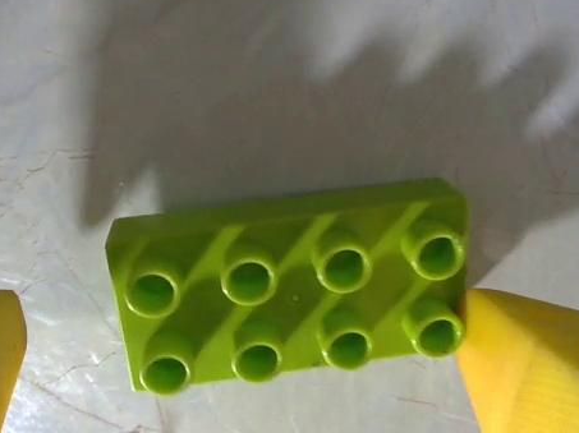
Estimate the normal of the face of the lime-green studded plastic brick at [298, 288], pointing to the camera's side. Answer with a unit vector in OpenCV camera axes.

[0.13, 0.34, -0.93]

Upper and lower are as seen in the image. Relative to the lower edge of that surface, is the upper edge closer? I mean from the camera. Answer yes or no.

Yes

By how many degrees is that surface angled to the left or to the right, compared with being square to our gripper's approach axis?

2° to the right

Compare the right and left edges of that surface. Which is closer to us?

The left edge

